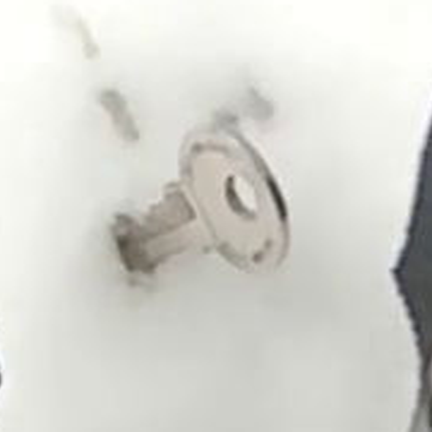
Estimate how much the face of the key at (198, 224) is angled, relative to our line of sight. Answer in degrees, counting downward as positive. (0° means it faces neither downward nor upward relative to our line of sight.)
-2
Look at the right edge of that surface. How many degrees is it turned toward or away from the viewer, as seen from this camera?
Toward by 14 degrees
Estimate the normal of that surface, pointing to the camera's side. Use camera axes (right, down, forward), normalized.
(-0.23, -0.05, -0.97)
